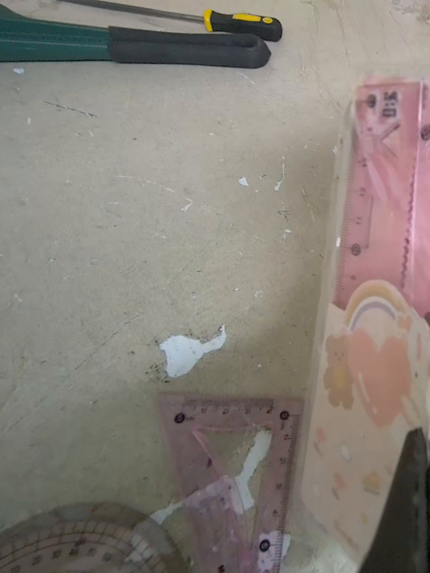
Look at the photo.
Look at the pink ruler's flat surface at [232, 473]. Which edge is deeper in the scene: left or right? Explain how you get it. Normal (right, down, forward): x=-0.22, y=-0.44, z=-0.87
Result: Left
